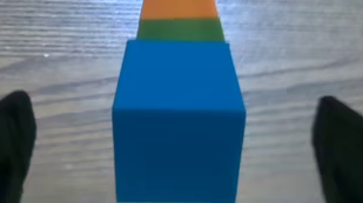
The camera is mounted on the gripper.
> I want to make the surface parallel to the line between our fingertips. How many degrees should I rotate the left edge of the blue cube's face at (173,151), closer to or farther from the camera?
turn it closer to the camera by 2 deg
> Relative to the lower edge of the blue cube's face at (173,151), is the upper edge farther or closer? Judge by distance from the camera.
closer
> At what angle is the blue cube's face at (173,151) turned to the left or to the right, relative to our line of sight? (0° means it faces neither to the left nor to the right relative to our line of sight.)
left by 4 deg
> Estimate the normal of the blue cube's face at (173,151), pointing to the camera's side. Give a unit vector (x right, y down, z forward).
x=-0.03, y=0.54, z=-0.84
